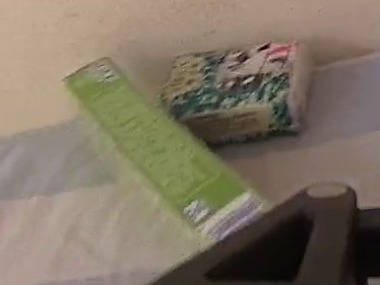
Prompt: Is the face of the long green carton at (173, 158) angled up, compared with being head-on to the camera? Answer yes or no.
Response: yes

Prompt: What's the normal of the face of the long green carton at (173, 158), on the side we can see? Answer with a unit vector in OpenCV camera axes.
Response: x=-0.36, y=-0.76, z=-0.54

